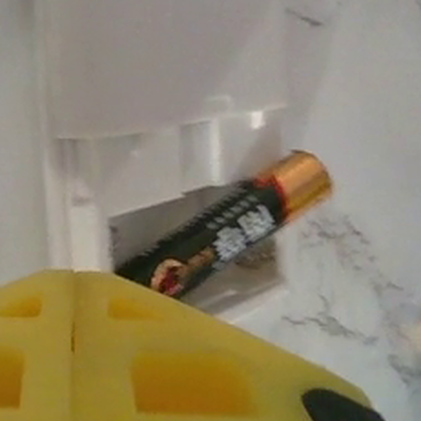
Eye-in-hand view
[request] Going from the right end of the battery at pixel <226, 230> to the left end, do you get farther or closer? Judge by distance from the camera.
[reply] Closer.
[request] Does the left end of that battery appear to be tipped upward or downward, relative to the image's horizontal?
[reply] Downward.
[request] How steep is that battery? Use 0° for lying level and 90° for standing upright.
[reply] 8°.
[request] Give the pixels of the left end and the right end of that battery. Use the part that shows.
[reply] <131, 295> and <322, 163>
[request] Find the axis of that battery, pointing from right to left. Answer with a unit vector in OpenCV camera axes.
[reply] (-0.69, 0.46, -0.56)
